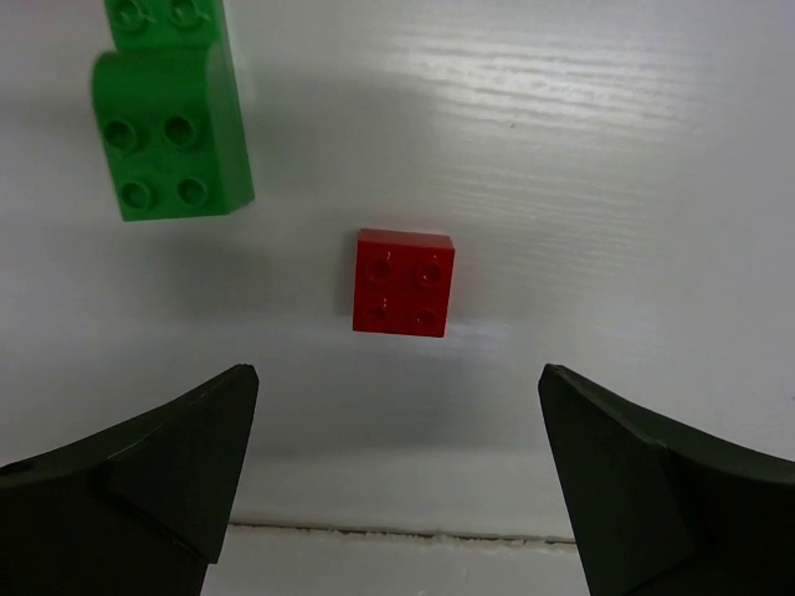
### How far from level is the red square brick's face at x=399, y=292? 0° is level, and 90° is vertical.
1 degree

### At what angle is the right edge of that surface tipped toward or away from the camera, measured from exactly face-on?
1 degree away from the camera

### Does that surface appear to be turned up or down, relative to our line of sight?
Down

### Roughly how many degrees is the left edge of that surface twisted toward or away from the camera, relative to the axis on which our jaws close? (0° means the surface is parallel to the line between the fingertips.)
1 degree toward the camera

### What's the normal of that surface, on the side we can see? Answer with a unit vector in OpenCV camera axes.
[0.01, 0.32, -0.95]

